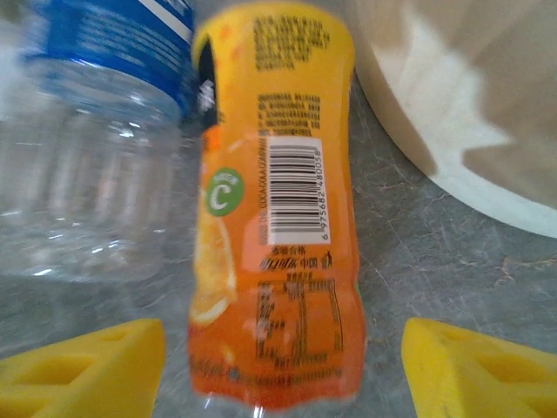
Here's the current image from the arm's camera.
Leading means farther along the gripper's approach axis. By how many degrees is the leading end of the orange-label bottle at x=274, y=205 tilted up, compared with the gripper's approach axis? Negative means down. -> 55
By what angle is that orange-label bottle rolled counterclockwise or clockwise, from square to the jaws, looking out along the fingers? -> 0 degrees
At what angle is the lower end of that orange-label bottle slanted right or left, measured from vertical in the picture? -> 0 degrees
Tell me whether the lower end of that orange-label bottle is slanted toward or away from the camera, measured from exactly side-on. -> toward the camera
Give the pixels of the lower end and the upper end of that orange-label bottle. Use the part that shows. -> x=274, y=408 and x=274, y=2
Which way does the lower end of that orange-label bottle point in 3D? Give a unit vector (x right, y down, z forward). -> (0.00, 0.99, -0.16)
